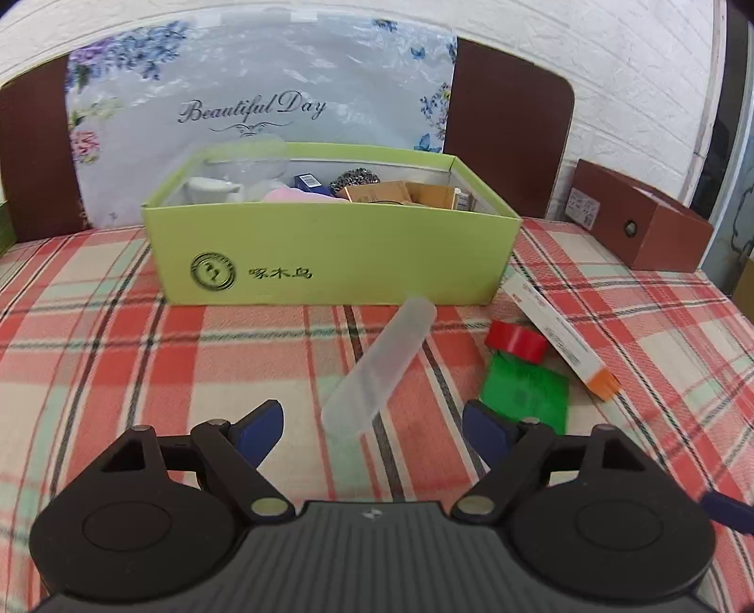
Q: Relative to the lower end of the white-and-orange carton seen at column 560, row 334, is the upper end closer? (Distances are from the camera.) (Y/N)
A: N
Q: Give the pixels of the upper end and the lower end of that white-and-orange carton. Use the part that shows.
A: column 503, row 273 and column 612, row 397
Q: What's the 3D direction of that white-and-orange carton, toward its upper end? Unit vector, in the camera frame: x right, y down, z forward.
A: x=-0.30, y=-0.60, z=0.75
